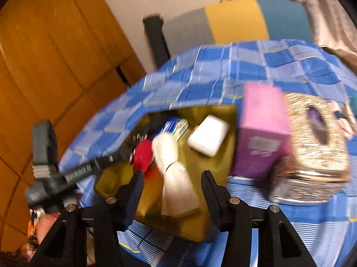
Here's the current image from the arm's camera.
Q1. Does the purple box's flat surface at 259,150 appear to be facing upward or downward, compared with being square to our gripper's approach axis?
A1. Down.

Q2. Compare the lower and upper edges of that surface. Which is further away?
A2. Lower.

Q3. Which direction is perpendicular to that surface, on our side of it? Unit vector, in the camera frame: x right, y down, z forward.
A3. (-0.39, 0.72, -0.57)

